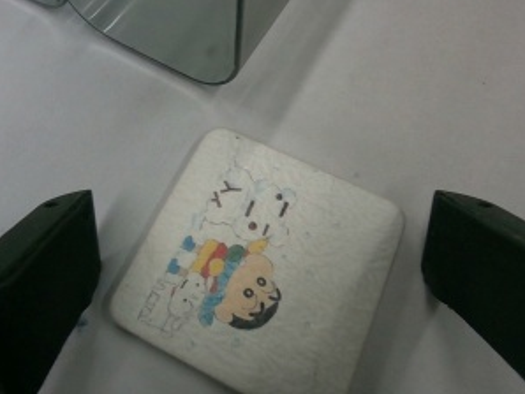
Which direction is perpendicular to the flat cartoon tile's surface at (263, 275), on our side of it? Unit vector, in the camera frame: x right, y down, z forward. [0.08, -0.34, -0.94]
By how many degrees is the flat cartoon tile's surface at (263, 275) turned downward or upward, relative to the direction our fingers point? up by 39°
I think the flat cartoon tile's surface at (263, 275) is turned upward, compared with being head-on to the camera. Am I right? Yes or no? yes
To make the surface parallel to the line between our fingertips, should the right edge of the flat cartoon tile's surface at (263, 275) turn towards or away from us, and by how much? 0°
